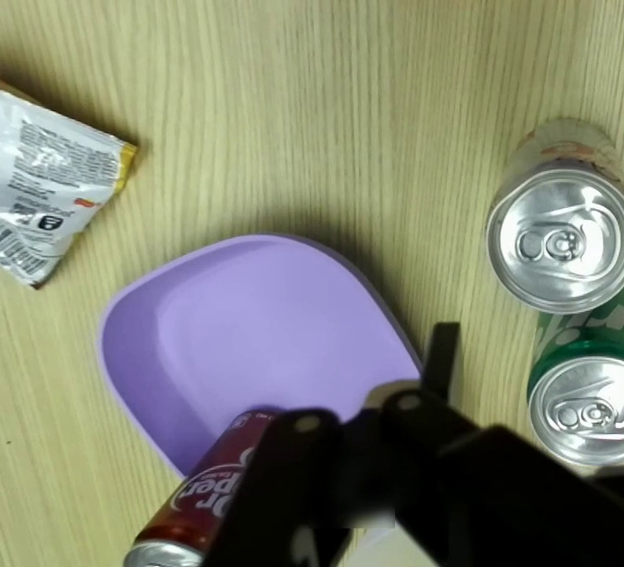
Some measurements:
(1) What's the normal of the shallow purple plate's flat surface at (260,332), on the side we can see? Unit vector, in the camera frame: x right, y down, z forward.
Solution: [-0.39, 0.41, -0.83]
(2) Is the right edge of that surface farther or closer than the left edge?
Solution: closer
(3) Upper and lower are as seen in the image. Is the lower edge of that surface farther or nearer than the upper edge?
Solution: farther
